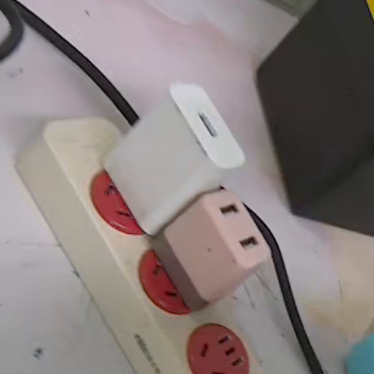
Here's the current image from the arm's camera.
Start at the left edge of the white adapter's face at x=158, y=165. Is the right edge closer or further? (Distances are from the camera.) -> Closer
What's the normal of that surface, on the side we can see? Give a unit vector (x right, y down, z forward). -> (-0.66, 0.12, -0.74)
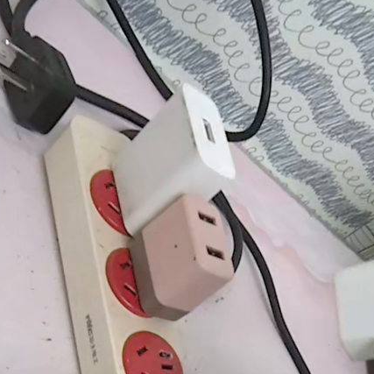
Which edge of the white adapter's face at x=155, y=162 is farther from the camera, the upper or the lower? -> Upper
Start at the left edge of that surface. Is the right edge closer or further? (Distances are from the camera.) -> Closer
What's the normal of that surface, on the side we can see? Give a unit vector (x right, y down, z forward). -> (-0.72, -0.29, -0.62)
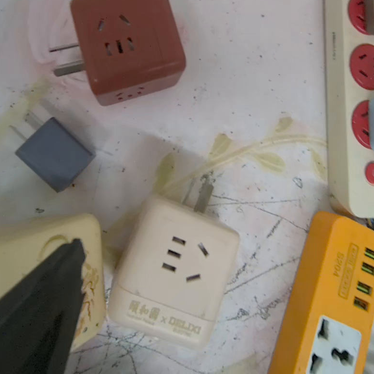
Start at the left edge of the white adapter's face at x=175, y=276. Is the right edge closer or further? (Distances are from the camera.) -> Further
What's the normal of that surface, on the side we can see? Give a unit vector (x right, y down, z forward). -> (0.18, 0.05, -0.98)
